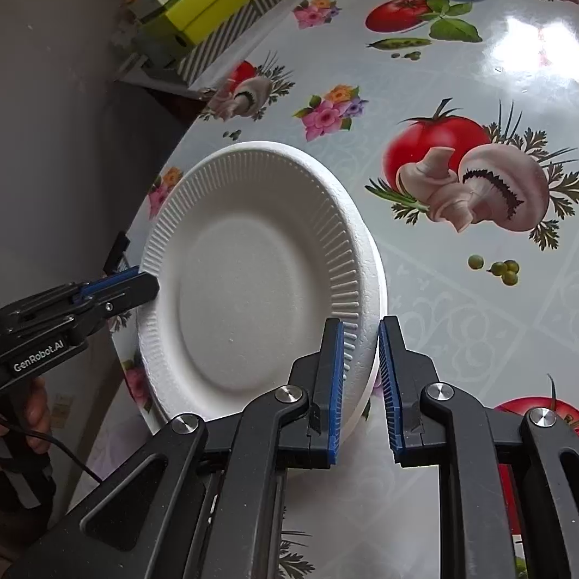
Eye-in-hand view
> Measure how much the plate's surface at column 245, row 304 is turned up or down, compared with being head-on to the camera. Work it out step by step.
Normal (right, down, forward): [-0.58, -0.08, -0.81]
Result: 4° up
